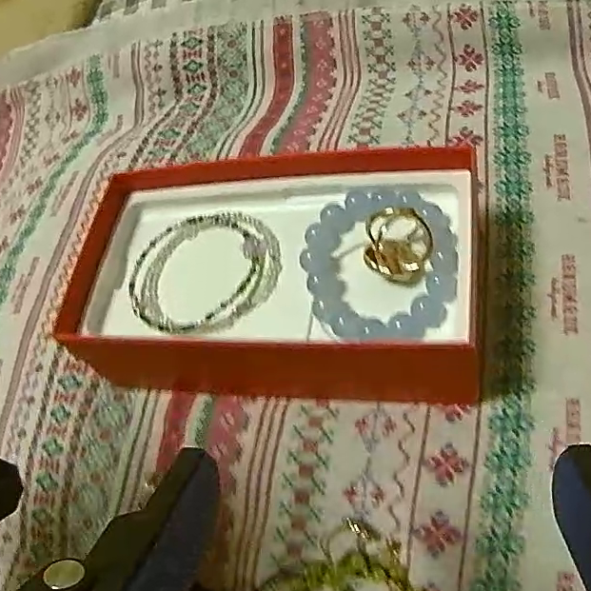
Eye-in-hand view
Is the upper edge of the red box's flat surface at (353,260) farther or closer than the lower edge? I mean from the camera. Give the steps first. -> Normal (right, down, forward): (-0.35, -0.45, -0.82)
Result: Farther
